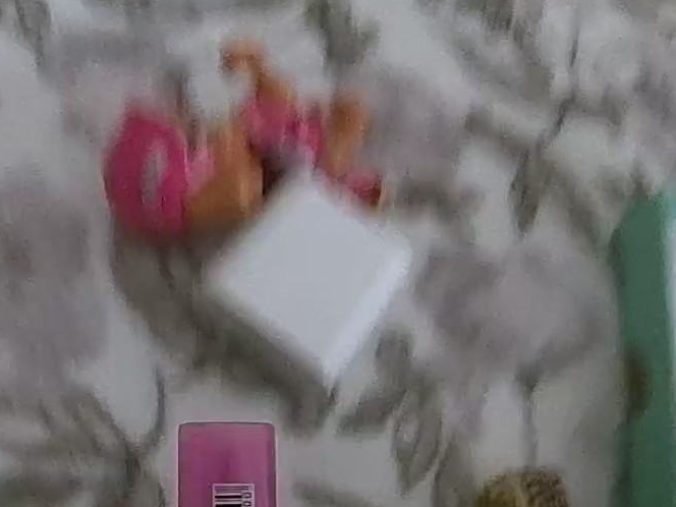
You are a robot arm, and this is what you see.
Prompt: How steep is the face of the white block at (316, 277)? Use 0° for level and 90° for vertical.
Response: 2 degrees

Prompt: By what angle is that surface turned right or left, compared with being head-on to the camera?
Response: 16 degrees right

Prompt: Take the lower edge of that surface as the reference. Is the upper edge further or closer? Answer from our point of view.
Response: further

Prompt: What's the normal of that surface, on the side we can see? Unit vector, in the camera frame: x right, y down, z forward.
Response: [0.29, -0.42, -0.86]

